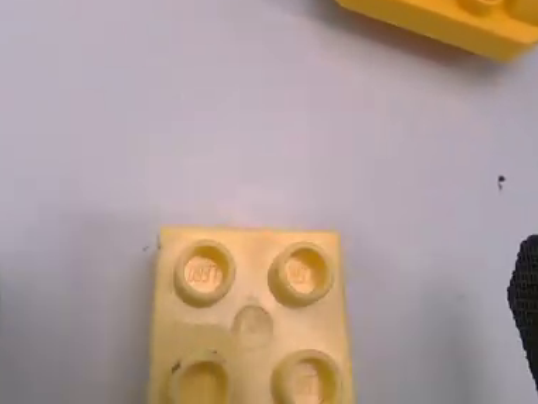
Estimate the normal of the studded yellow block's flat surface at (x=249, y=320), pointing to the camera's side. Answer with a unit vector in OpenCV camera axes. [0.20, -0.28, -0.94]
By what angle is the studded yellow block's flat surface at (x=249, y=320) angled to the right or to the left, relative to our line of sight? To the right by 10 deg
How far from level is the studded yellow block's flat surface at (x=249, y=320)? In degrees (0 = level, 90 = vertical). 0 deg
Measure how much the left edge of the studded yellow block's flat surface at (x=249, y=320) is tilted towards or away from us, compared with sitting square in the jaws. Towards us by 10 deg
